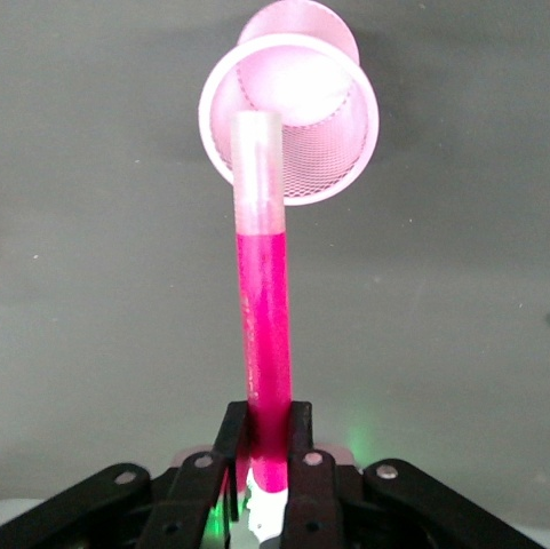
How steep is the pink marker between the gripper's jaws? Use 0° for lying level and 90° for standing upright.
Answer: 28°
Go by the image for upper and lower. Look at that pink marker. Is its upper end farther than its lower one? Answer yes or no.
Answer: No
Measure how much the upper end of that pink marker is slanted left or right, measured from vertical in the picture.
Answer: 3° left
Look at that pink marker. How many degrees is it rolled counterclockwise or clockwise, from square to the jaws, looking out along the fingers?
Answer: 1° counterclockwise
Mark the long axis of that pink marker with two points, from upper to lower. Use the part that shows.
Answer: (253, 111) and (273, 492)
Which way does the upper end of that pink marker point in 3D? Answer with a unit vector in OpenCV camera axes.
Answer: x=-0.04, y=-0.97, z=-0.23
